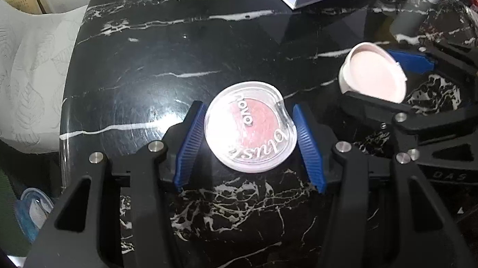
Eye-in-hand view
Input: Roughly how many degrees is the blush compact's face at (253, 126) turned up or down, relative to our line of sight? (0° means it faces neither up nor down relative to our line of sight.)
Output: Up by 16°.
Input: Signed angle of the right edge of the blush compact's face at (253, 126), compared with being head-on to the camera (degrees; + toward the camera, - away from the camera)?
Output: -7
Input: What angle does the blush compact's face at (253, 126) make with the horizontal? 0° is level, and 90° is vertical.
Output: 2°.
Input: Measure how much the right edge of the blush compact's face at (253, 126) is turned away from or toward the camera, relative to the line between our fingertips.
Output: Away from the camera by 6°.
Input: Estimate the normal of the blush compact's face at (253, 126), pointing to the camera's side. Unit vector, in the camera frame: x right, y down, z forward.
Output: [0.06, -0.25, -0.97]
